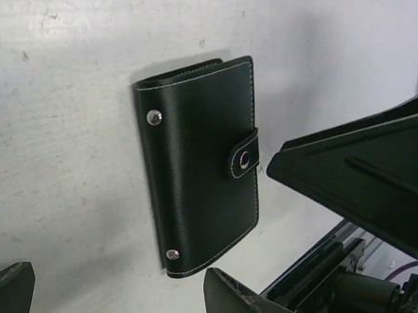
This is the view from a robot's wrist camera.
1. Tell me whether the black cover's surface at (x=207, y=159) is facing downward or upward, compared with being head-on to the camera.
Down
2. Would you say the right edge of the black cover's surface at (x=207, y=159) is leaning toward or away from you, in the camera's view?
Away
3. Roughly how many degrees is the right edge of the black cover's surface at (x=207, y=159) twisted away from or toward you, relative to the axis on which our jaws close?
Away by 40 deg
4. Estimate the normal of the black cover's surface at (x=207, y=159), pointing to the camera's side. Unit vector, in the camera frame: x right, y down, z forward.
x=0.78, y=0.12, z=-0.62
